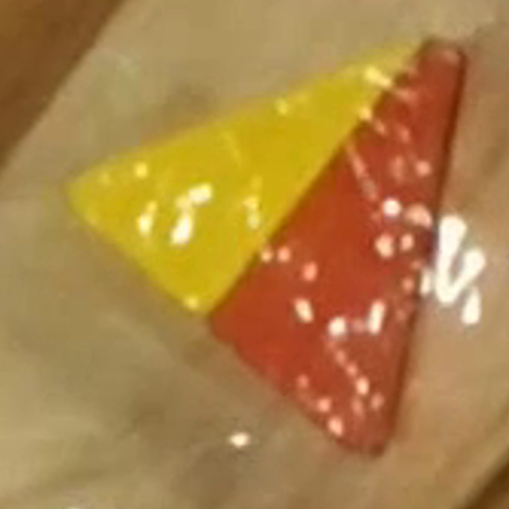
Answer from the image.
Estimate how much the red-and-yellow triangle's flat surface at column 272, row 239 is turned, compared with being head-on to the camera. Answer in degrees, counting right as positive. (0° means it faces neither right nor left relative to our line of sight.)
-12

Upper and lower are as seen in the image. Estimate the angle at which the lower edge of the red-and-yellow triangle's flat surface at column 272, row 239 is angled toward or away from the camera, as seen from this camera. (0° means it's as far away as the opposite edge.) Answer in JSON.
{"direction": "toward", "degrees": 3}

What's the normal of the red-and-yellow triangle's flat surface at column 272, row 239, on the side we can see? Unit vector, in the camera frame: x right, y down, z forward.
(-0.21, -0.05, -0.98)

